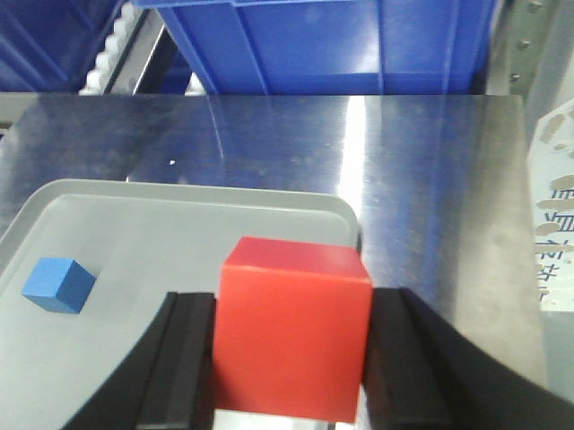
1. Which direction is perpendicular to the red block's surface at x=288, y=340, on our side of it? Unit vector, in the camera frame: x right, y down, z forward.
x=0.01, y=0.18, z=-0.98
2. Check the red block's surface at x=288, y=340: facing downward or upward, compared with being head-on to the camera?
Down
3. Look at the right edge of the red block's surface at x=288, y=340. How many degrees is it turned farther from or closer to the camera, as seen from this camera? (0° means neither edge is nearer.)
Farther by 1°
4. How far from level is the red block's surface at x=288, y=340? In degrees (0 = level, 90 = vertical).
49°
